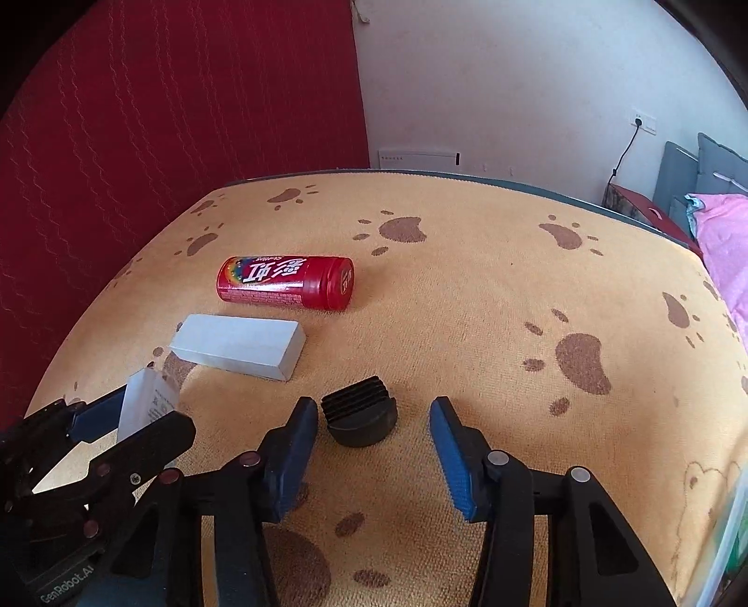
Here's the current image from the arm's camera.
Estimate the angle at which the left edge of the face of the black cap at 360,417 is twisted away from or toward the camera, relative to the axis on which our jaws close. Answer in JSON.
{"direction": "away", "degrees": 7}
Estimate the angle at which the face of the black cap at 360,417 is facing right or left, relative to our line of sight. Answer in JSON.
{"direction": "left", "degrees": 10}
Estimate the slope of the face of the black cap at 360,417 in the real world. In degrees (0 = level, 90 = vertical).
3 deg
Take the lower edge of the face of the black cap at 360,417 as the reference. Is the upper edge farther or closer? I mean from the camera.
farther
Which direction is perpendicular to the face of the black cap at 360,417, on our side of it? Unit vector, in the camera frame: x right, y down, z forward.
(-0.12, -0.74, -0.66)
